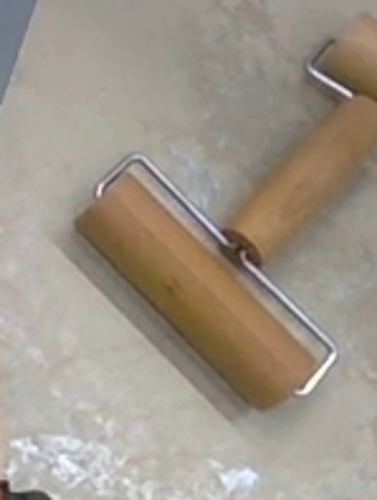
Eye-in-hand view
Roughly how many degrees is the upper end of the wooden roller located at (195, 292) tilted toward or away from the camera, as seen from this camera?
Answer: 6 degrees toward.
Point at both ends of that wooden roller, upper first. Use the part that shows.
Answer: (99, 195) and (295, 393)
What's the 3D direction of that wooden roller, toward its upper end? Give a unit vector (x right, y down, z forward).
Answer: x=-0.69, y=-0.72, z=-0.06
